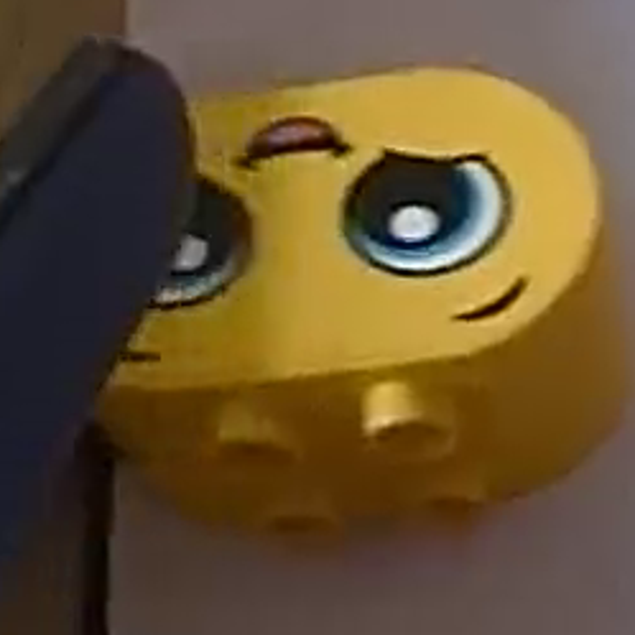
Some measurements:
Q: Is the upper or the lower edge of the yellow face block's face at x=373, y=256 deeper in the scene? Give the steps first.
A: Normal (right, down, forward): x=-0.22, y=-0.53, z=-0.82
Result: the upper edge
